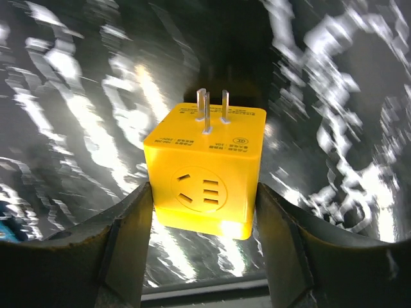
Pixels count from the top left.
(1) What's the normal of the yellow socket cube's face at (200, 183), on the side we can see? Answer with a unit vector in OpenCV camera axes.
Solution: x=-0.26, y=0.48, z=-0.84
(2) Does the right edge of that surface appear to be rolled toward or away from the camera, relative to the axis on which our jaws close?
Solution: Toward the camera
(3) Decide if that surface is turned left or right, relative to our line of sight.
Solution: Left
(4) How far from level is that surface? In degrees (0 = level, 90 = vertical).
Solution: 9 degrees
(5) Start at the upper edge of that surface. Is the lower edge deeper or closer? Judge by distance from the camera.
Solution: Deeper
